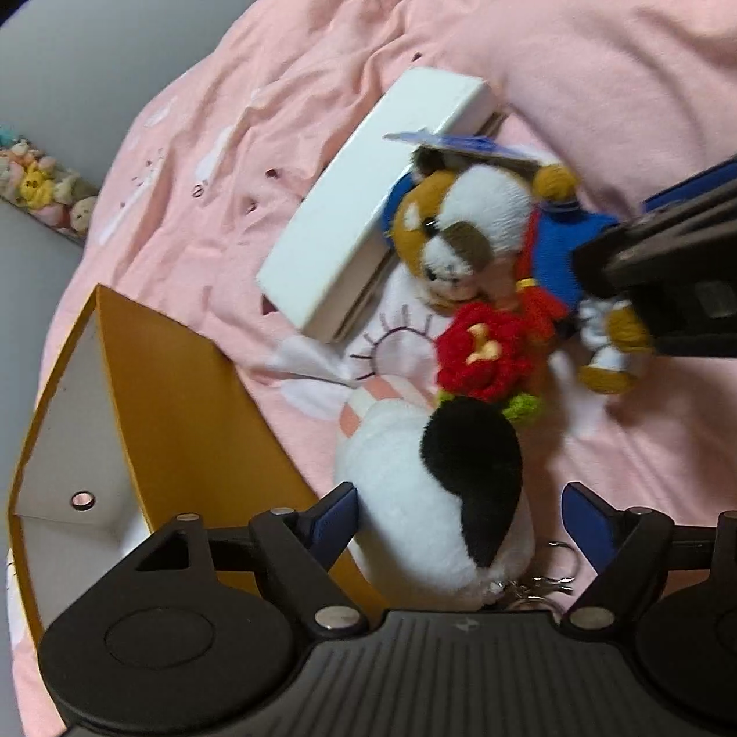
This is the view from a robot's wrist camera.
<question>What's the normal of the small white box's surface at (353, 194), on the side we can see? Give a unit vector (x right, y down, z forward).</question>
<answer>(-0.60, -0.17, -0.79)</answer>
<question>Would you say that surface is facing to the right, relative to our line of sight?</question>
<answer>No</answer>
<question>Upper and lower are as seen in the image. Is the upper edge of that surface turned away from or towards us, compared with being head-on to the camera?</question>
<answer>Away</answer>
